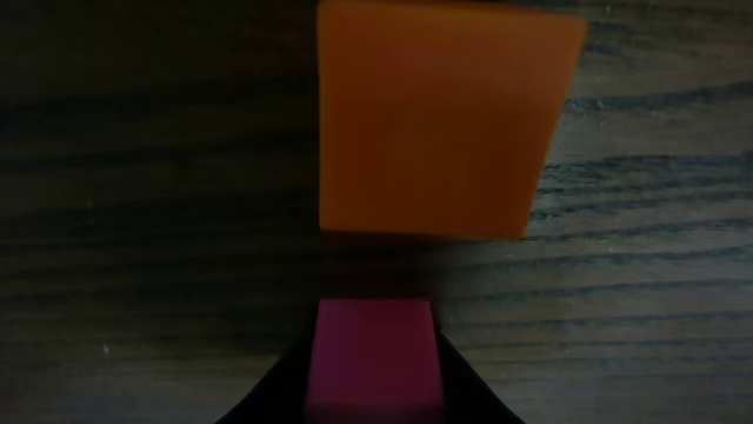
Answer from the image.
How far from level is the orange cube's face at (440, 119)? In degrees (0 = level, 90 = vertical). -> 2 degrees
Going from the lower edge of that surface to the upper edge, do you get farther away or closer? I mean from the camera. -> closer
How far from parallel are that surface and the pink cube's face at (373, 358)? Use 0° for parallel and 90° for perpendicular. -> 88 degrees
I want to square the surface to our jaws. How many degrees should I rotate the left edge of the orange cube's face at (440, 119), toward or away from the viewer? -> 0 degrees
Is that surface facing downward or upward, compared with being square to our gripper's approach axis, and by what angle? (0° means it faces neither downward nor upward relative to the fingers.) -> 5 degrees downward
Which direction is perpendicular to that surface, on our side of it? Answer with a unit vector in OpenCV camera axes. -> [-0.01, 0.52, -0.86]
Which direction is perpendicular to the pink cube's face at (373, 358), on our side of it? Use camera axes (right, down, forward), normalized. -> [0.06, -0.84, -0.54]
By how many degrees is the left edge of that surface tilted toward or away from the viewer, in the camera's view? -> 4 degrees toward the viewer
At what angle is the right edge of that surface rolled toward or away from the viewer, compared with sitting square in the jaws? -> 2 degrees away from the viewer
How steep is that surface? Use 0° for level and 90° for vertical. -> 88 degrees
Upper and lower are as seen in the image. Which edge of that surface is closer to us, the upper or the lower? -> the lower edge
